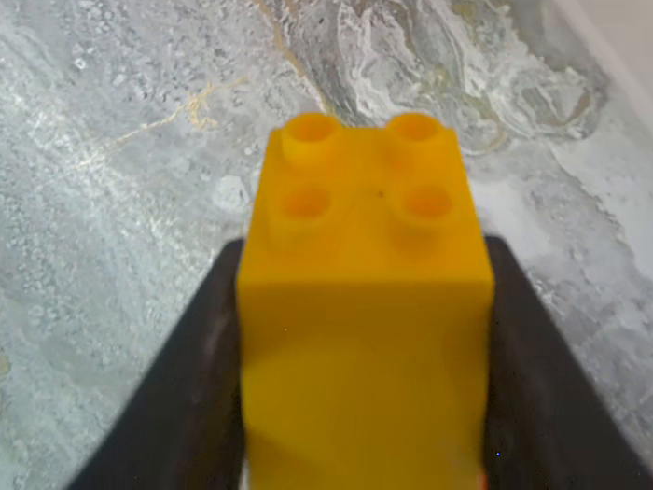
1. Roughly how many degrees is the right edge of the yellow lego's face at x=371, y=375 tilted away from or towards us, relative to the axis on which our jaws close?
1 degree towards
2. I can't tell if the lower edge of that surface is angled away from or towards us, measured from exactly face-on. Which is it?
away
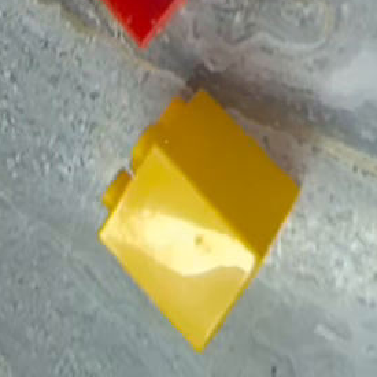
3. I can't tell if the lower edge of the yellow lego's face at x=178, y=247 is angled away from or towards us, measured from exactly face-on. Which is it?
away
